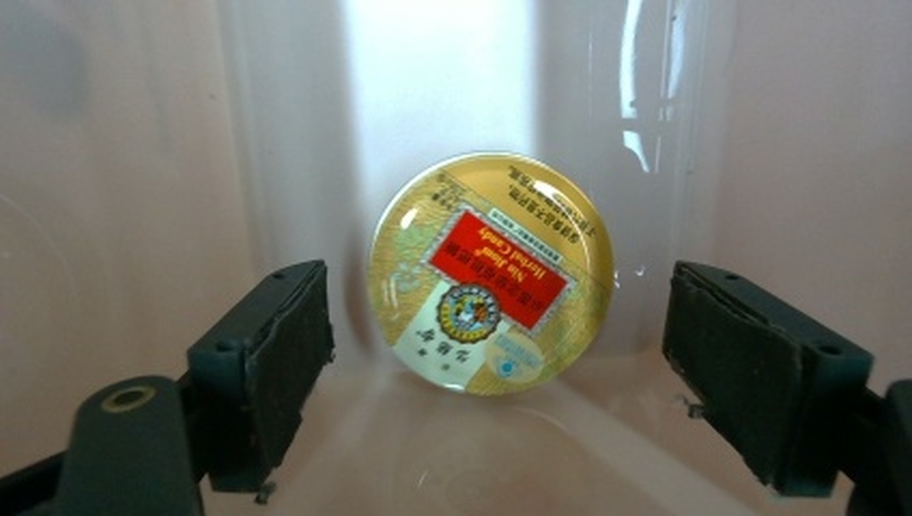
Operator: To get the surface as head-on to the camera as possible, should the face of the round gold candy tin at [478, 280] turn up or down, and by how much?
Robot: Turn it up by 14°.
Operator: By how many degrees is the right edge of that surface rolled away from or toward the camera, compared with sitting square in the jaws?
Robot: Away by 3°.
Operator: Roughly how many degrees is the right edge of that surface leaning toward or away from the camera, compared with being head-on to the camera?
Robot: Away by 7°.
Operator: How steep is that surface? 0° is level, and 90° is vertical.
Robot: 2°.
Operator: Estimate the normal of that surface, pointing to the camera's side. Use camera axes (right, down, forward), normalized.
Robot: (0.07, 0.20, -0.98)
